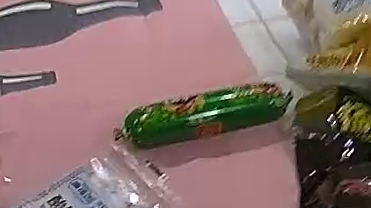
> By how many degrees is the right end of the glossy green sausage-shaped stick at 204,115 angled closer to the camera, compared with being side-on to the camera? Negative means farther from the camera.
-14
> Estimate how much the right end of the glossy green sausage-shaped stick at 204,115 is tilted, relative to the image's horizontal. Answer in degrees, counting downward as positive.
-12
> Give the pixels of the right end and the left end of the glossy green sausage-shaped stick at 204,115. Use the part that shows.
290,98 and 118,133
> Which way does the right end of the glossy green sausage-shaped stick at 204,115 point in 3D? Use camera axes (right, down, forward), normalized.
[0.96, -0.19, 0.22]
